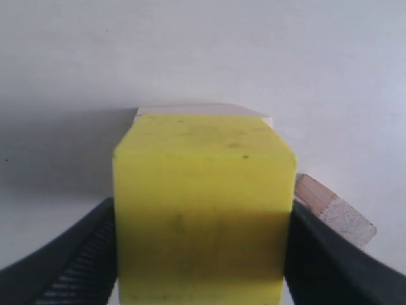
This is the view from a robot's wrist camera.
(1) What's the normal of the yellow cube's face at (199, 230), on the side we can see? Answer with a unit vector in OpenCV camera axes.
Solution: (0.06, 0.28, -0.96)
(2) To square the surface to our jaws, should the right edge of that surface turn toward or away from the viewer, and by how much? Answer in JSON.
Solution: {"turn": "toward", "degrees": 3}
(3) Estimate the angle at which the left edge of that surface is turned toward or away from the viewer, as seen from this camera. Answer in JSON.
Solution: {"direction": "toward", "degrees": 3}
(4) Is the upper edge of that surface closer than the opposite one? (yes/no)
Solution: yes
